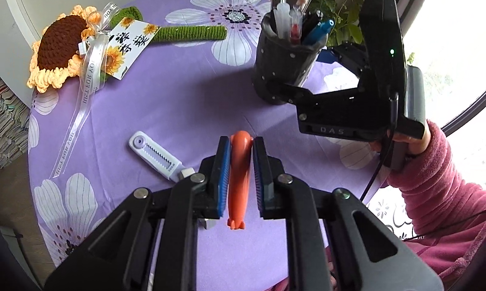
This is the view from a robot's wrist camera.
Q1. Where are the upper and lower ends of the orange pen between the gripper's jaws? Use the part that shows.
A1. [243, 131] and [235, 229]

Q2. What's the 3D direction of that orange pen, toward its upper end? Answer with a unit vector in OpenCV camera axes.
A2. [0.07, -0.99, -0.07]

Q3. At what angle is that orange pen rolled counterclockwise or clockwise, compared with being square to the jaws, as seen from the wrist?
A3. clockwise by 4 degrees

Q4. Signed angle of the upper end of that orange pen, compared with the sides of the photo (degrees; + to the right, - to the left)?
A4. 4

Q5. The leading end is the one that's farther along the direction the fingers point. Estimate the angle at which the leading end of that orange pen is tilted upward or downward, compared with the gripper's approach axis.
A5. upward by 64 degrees

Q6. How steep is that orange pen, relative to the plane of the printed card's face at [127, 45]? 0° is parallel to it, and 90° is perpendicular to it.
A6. 17 degrees

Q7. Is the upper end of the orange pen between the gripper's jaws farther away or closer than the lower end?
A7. closer

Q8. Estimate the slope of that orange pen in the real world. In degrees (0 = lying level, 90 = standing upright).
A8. 22 degrees

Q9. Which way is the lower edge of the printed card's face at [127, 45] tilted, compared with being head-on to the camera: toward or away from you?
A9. toward me

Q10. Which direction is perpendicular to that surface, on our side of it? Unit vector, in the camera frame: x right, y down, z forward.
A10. [0.18, -0.20, -0.96]

